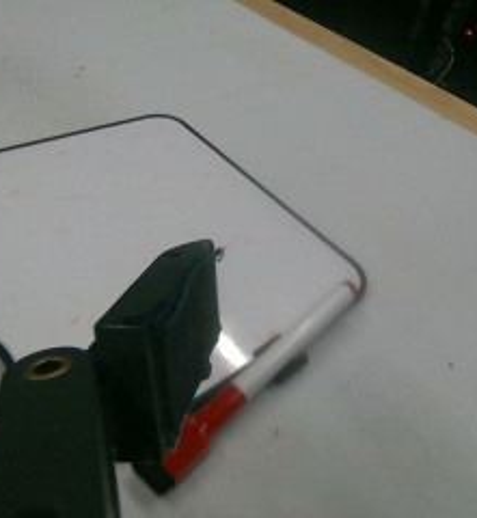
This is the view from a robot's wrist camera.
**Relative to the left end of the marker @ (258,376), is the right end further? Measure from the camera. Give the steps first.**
Ends: right (354,285); left (147,481)
Axis, left to right (right, down, forward): (0.69, -0.47, 0.56)
Result: yes

